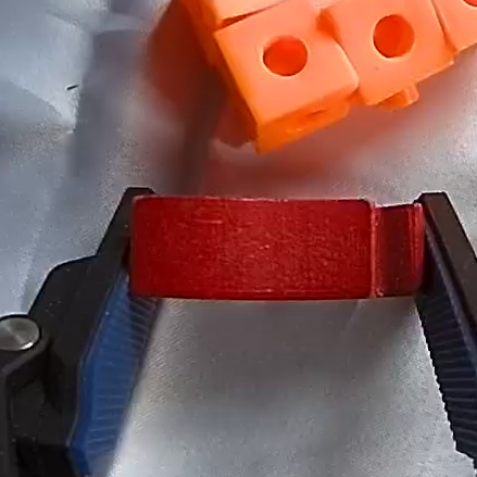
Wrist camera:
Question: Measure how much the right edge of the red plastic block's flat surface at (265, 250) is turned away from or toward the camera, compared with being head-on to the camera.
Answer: toward the camera by 4°

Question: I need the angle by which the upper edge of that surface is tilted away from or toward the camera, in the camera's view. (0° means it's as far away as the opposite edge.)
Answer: toward the camera by 3°

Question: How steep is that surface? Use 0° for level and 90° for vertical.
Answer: 8°

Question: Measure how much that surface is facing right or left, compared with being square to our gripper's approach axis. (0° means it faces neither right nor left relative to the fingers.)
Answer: left by 3°

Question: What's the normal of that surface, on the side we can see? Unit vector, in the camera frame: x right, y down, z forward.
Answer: [-0.12, 0.03, -0.99]

